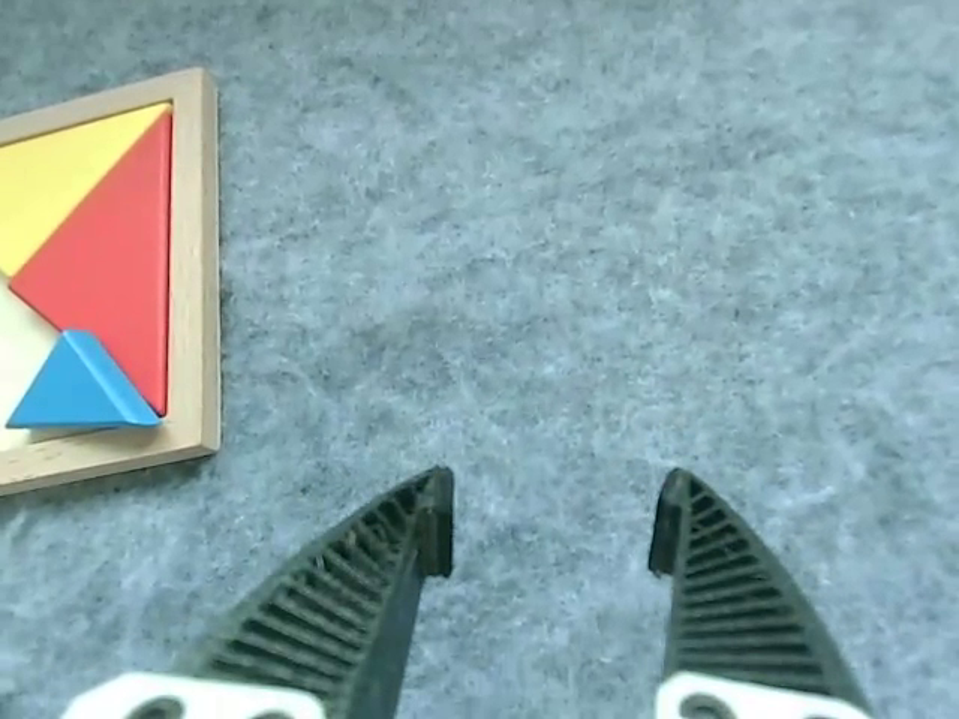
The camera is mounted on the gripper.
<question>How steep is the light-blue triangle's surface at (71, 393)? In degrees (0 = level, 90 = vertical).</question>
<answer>17 deg</answer>
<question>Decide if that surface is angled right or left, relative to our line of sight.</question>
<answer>left</answer>
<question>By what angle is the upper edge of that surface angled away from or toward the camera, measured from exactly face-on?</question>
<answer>away by 6 deg</answer>
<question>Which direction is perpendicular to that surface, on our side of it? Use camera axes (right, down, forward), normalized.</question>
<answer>(-0.38, -0.10, -0.92)</answer>
